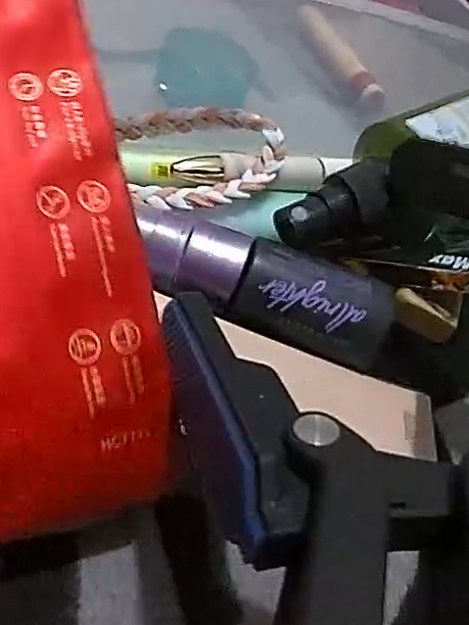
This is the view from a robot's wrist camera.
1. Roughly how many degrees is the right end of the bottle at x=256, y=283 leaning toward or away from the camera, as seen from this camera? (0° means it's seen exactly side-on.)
away by 1 degree
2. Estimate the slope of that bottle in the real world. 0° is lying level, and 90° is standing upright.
5 degrees
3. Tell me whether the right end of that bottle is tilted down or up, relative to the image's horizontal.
down
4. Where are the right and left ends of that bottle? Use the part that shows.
x=382, y=342 and x=129, y=222
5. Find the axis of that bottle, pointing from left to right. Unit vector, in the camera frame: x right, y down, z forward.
[0.90, 0.44, 0.00]
